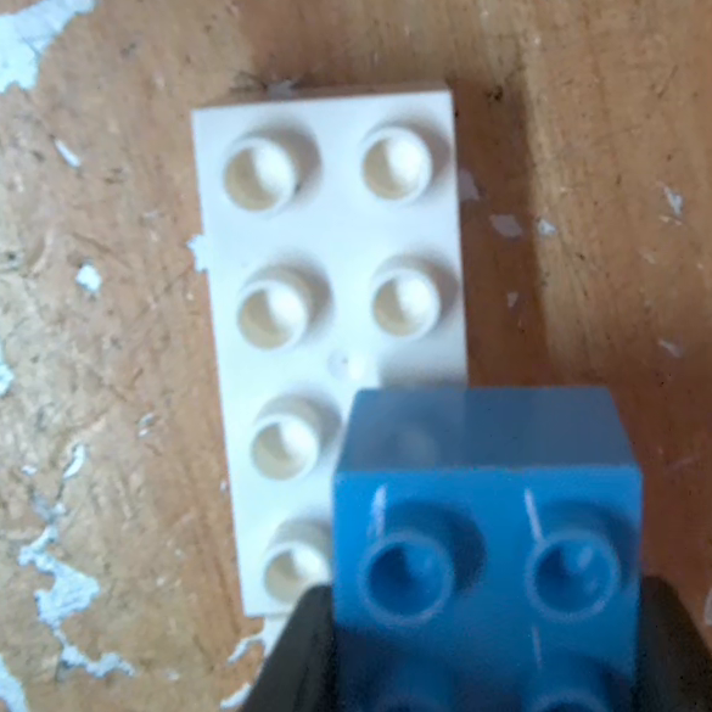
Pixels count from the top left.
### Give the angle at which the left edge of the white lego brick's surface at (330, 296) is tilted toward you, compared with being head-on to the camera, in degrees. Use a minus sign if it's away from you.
-4

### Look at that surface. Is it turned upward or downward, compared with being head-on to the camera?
down

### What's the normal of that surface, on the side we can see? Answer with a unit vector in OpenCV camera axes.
x=-0.04, y=0.28, z=-0.96

